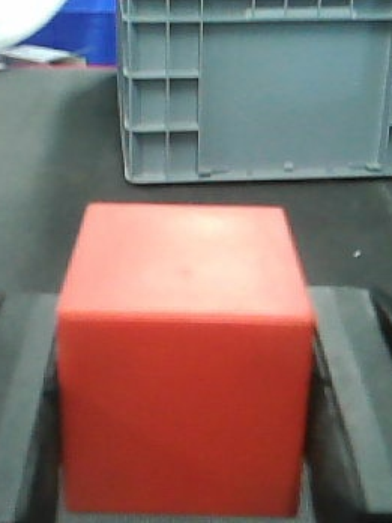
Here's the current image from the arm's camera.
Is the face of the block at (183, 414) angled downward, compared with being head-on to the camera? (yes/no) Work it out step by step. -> Normal (right, down, forward): x=0.02, y=0.55, z=-0.84
Result: yes
